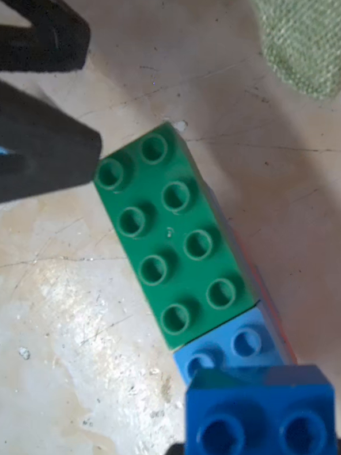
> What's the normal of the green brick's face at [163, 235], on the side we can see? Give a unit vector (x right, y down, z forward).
[-0.27, -0.10, -0.96]
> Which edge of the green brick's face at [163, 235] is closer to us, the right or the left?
Right
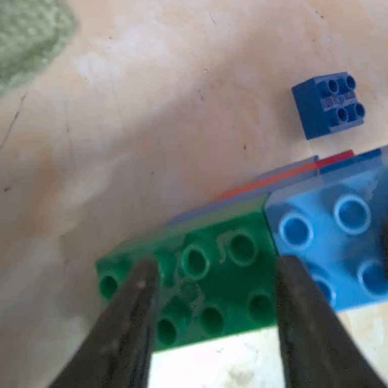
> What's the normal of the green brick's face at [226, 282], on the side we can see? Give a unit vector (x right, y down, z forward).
[-0.36, 0.23, -0.90]
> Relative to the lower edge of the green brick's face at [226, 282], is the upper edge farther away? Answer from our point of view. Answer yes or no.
No
